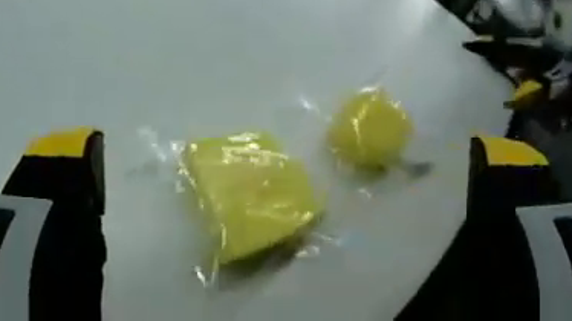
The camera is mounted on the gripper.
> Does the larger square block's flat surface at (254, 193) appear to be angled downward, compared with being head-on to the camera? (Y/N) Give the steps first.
Normal (right, down, forward): [0.40, -0.47, -0.79]
Result: N
